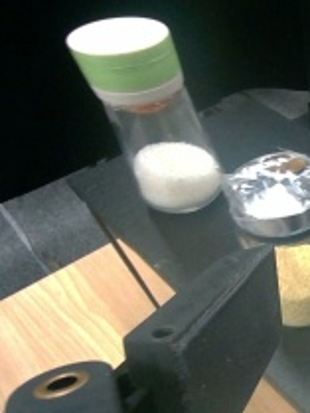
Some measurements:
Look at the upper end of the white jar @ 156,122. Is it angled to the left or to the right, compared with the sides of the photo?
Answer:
Left.
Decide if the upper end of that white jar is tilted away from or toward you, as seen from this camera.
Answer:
Toward.
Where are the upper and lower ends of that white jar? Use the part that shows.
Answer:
113,18 and 192,211
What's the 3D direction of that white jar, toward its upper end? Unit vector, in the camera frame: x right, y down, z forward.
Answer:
x=-0.31, y=-0.79, z=-0.53
